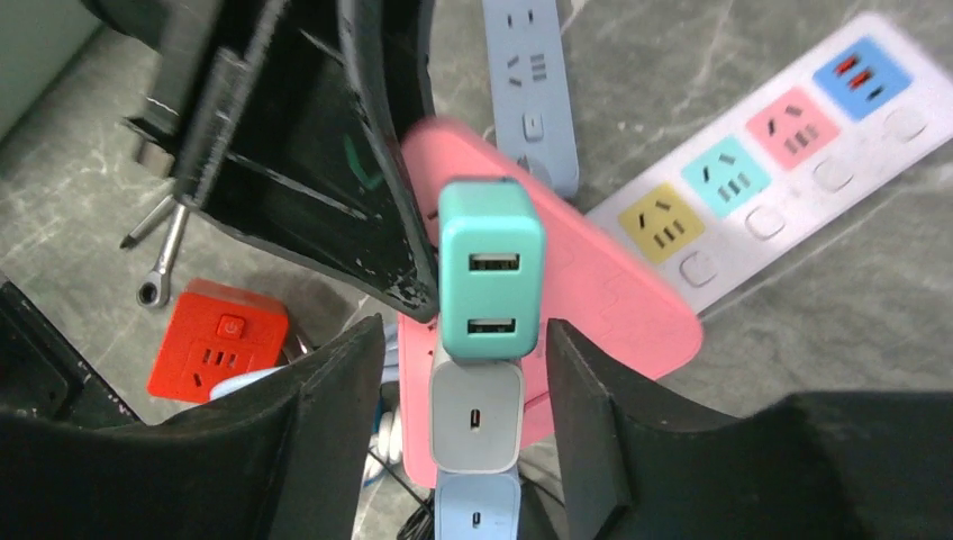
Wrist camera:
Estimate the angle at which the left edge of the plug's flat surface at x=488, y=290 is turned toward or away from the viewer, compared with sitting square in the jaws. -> 3 deg toward
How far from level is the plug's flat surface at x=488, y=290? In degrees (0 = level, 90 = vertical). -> 32 deg
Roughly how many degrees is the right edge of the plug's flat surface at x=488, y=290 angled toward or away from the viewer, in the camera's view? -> 3 deg away
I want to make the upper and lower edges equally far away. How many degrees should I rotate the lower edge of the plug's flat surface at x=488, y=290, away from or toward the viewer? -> turn it 25 deg toward the viewer
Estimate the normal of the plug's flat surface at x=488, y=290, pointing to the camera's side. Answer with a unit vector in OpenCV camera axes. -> (0.02, 0.38, -0.92)
